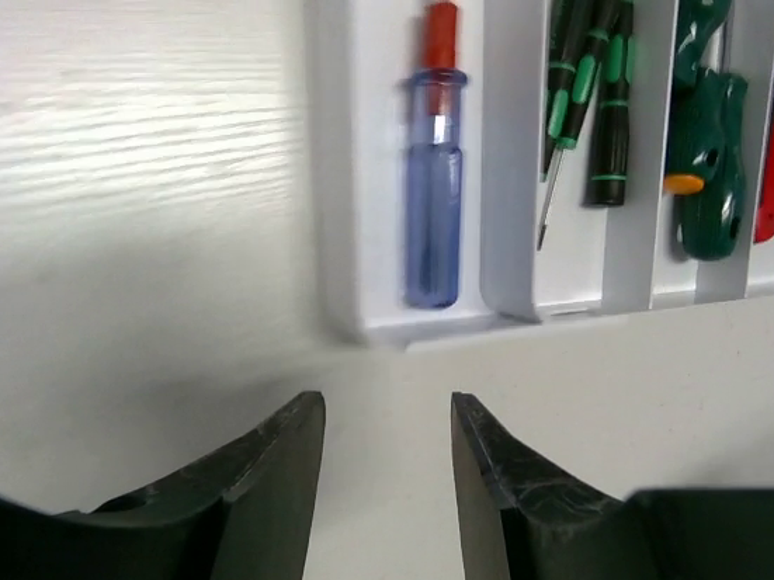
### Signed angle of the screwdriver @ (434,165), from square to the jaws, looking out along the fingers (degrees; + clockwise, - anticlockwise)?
1

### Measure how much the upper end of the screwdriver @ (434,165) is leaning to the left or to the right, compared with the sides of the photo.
1 degree to the right.

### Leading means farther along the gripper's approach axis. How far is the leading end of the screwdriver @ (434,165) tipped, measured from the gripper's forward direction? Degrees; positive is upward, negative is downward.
54

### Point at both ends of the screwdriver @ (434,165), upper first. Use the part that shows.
(438,0) and (431,308)

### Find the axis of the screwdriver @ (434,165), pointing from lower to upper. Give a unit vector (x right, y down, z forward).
[0.00, -0.99, -0.16]

